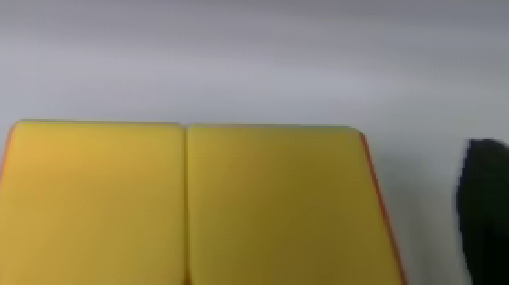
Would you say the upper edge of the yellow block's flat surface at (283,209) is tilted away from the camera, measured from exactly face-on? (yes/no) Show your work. Normal (right, down, forward): (0.15, -0.58, -0.80)
Result: Yes.
